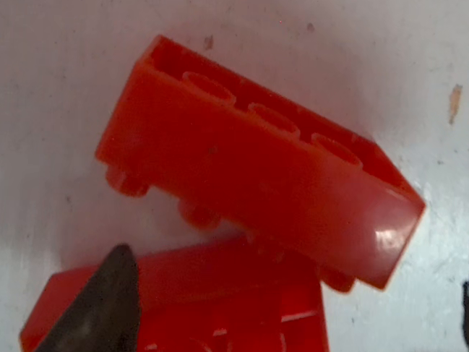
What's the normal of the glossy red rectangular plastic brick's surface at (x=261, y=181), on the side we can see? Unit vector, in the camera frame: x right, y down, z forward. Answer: x=0.02, y=0.43, z=-0.90
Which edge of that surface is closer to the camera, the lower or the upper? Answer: the upper edge
